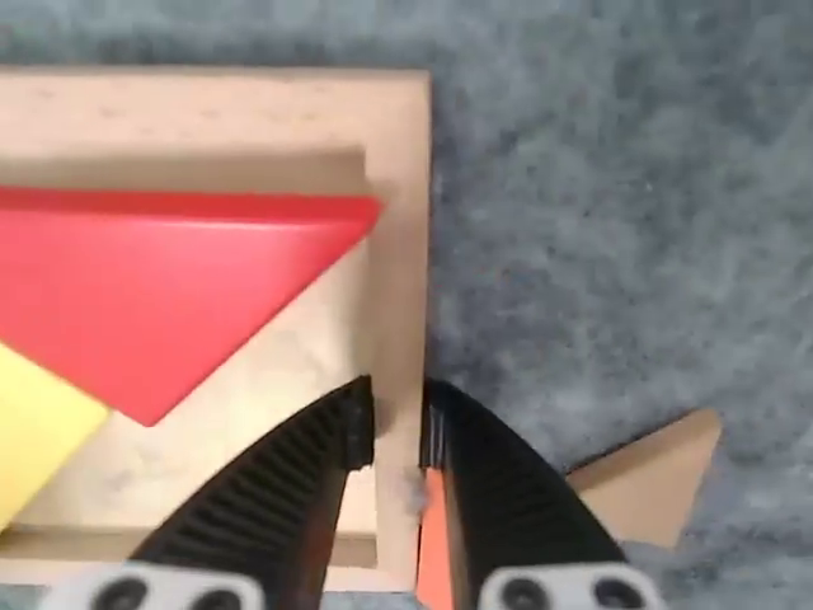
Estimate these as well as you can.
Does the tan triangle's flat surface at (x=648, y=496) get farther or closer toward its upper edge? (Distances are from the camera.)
Closer.
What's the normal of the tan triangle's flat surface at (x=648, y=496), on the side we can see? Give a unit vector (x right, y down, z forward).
(-0.02, 0.49, -0.87)
